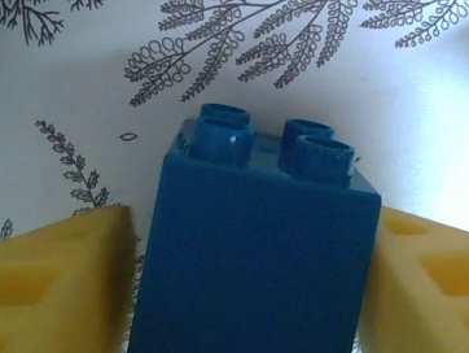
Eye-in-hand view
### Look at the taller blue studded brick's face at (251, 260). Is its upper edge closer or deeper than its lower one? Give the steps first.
Normal (right, down, forward): (0.02, 0.26, -0.96)
Result: closer

